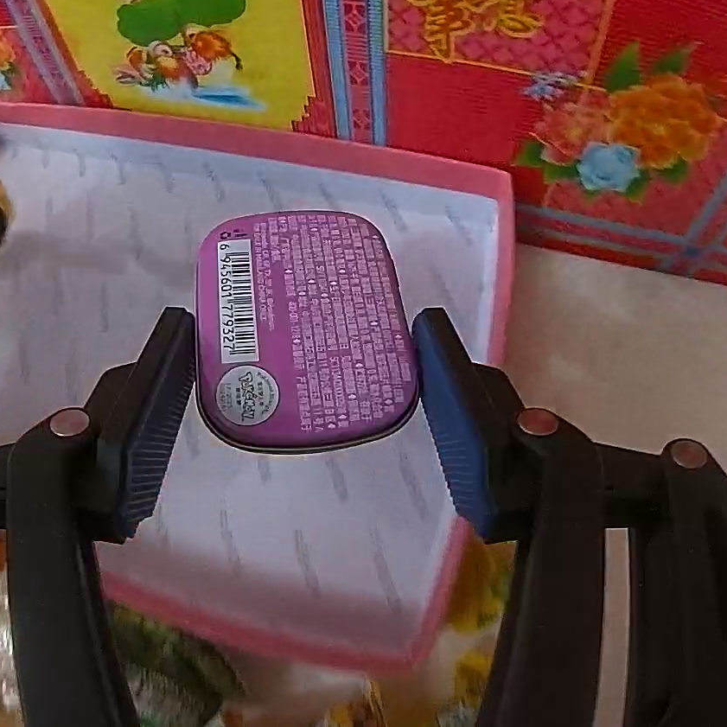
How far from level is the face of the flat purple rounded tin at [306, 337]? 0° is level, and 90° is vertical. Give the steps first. Normal (right, down, forward): (0.08, -0.30, -0.95)
Up: (-0.01, -0.32, -0.95)
Result: 5°
